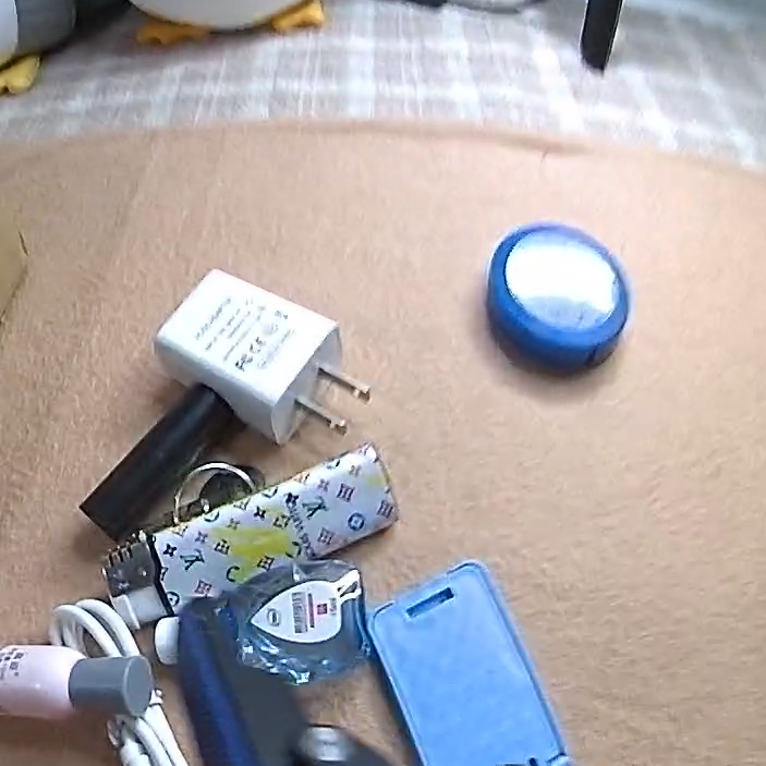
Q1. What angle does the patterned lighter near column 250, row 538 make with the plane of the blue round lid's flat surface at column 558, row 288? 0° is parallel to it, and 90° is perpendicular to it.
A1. 1°.

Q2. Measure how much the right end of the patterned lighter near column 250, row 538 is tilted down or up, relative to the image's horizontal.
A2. 21° up.

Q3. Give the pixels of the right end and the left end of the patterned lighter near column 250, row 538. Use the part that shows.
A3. column 390, row 482 and column 107, row 590

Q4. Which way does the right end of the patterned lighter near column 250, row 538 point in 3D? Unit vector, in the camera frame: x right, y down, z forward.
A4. x=0.90, y=-0.37, z=0.24

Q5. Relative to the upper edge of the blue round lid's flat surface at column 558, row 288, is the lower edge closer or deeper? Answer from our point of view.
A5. Closer.

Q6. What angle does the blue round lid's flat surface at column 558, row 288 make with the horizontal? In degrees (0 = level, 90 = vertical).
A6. 2°.

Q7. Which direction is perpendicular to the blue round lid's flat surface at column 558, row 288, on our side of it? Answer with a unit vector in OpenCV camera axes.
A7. x=0.00, y=-0.50, z=-0.87

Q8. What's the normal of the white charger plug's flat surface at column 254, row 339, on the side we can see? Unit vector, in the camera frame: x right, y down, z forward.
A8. x=-0.01, y=-0.53, z=-0.85

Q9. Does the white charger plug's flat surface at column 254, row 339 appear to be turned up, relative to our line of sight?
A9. Yes.

